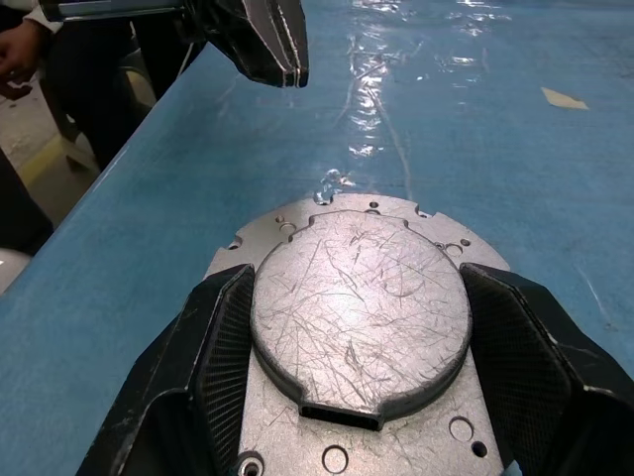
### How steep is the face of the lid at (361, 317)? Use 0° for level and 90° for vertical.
4 deg.

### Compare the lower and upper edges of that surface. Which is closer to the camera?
Lower.

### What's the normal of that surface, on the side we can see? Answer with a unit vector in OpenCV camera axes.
x=-0.01, y=-0.73, z=-0.68

